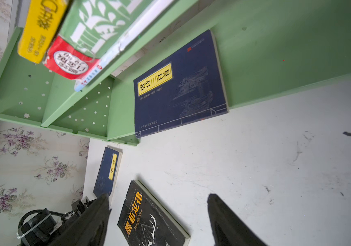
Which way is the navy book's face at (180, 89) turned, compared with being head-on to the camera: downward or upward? upward
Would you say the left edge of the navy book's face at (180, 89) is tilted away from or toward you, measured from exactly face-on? away from me
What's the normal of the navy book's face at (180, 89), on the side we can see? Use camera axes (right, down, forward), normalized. (-0.56, -0.21, -0.80)
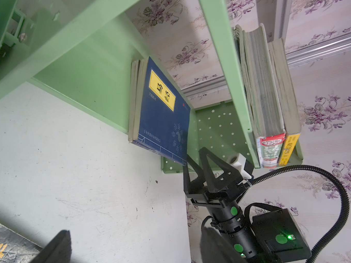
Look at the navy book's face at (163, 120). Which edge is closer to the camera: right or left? the left edge
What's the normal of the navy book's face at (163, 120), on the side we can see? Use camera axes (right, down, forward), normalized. (0.91, -0.08, -0.41)
